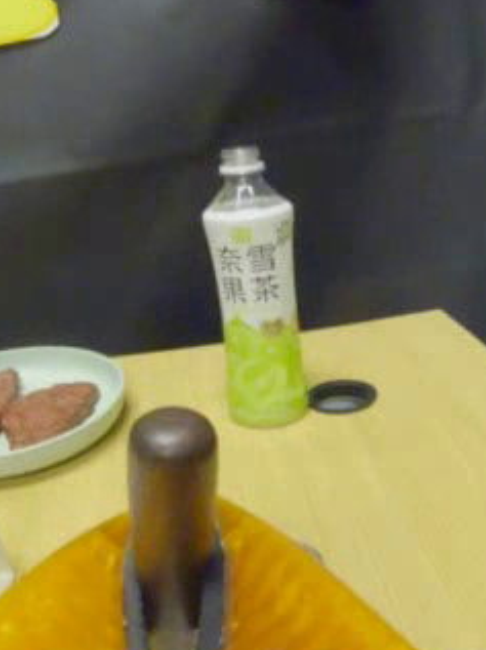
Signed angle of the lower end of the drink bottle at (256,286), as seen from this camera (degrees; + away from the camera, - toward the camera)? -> 12
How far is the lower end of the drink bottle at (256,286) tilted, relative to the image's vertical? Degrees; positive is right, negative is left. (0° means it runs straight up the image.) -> 6
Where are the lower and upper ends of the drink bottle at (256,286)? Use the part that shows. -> (269,426) and (239,146)
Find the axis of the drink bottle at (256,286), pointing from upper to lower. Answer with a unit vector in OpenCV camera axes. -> (0.09, 0.96, 0.26)
